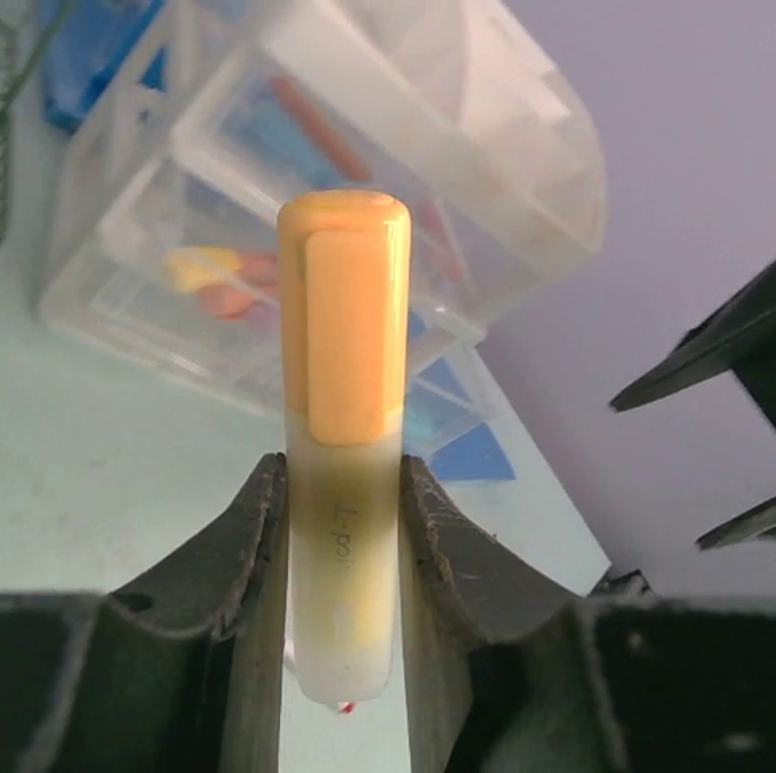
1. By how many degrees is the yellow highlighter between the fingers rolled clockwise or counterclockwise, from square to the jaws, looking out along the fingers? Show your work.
Ends: upper (343, 190); lower (346, 702)
Axis, lower to upper (right, down, forward): (0.02, -0.90, -0.43)
Fingers: (-0.03, -0.77, 0.64)
Result: 1° clockwise
